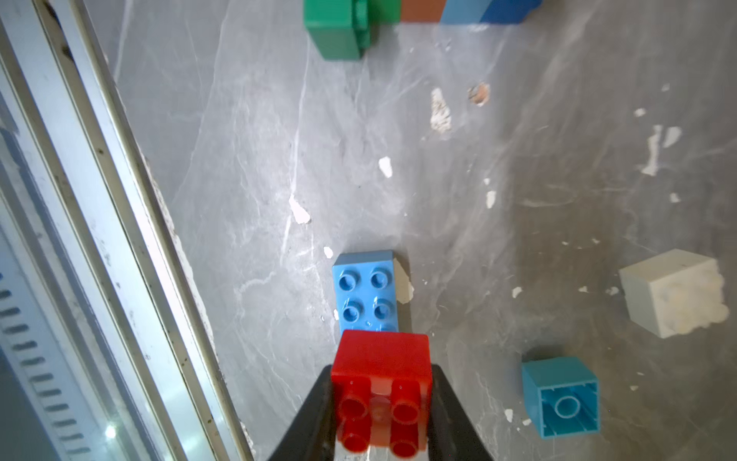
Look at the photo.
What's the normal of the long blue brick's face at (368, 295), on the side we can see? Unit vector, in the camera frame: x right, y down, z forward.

[-0.06, 0.17, -0.98]

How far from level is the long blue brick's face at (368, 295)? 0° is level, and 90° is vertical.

2 deg

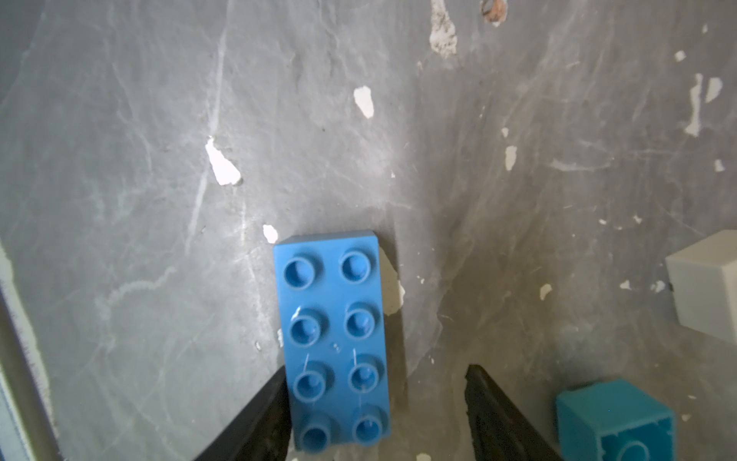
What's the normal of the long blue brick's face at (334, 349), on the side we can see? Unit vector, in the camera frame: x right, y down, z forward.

[0.07, 0.06, -1.00]

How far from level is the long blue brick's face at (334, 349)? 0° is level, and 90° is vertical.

2 deg

